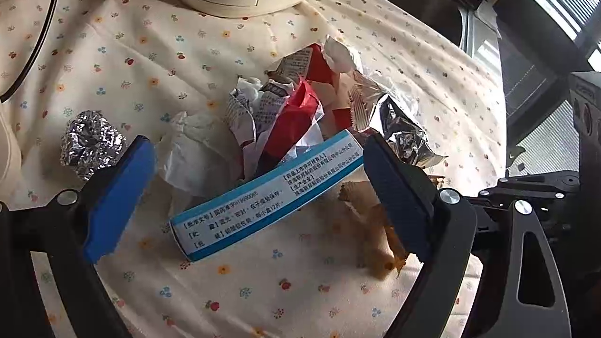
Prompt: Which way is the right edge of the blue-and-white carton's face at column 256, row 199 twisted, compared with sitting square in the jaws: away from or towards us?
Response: away

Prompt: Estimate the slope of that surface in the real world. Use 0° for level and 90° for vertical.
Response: 5°

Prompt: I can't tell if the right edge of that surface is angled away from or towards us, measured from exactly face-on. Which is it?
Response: away

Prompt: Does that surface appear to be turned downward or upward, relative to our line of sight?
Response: up

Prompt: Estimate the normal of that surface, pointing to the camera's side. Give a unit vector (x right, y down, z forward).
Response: x=0.35, y=-0.31, z=-0.89

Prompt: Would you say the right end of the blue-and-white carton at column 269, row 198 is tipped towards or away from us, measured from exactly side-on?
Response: away

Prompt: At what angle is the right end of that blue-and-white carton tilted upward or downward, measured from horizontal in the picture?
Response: 31° up

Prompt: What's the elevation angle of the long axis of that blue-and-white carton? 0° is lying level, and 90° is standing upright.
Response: 4°

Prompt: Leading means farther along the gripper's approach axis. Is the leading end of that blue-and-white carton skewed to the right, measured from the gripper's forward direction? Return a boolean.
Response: true

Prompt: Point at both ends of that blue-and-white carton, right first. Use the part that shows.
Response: column 356, row 140 and column 178, row 246

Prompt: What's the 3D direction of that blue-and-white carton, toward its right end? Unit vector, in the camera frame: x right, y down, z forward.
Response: x=0.75, y=-0.48, z=0.46

